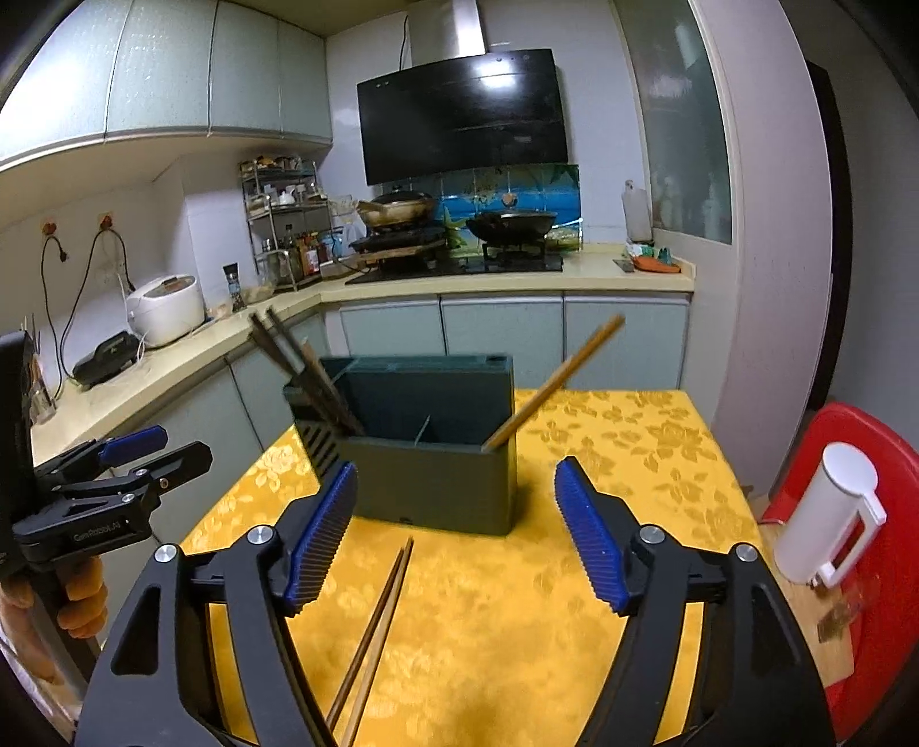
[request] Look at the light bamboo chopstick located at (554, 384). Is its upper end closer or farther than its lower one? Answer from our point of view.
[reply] Closer
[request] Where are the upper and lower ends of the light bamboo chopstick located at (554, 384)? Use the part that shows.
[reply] (621, 313) and (483, 451)
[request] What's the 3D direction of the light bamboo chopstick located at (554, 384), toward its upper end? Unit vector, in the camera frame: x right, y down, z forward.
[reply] [0.37, -0.57, -0.73]
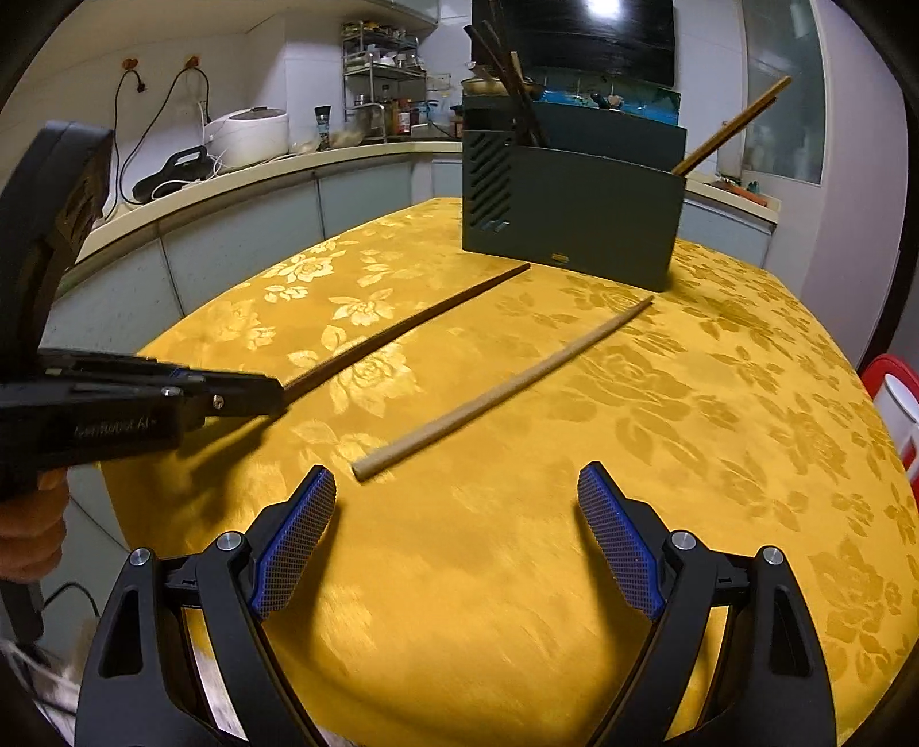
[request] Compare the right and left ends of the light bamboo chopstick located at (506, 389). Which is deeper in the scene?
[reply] Right
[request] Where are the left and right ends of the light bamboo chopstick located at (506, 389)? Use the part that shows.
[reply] (355, 475) and (654, 299)
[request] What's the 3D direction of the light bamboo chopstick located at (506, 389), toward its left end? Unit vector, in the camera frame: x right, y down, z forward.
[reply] [-0.77, 0.39, -0.51]
